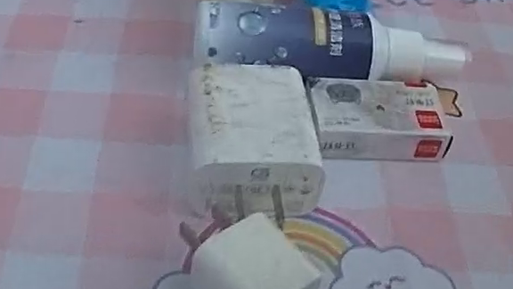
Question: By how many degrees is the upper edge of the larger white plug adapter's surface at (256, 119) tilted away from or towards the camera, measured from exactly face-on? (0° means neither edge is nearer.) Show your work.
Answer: Normal (right, down, forward): x=0.14, y=-0.68, z=-0.72
Result: away by 46°

